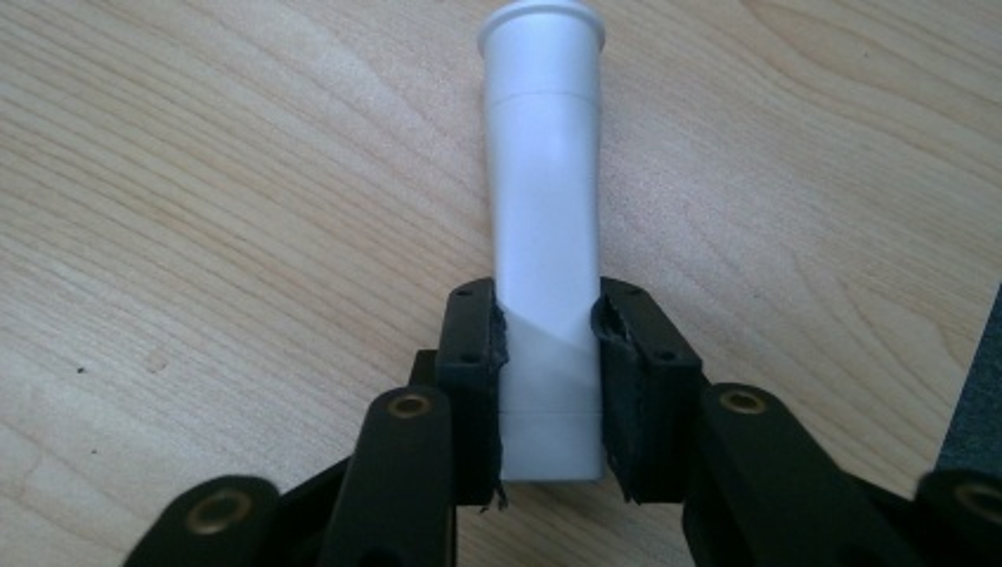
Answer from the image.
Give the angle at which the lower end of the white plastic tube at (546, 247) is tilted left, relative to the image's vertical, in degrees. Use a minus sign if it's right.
-2
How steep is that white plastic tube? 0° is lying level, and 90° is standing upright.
7 deg
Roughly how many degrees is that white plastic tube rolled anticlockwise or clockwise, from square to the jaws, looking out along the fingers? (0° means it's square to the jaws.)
anticlockwise by 2 deg
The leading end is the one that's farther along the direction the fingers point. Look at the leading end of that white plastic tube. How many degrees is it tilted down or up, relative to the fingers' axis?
up by 70 deg
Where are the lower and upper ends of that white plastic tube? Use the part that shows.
(554, 480) and (536, 0)
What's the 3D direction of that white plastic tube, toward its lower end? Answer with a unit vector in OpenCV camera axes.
x=0.03, y=1.00, z=-0.03
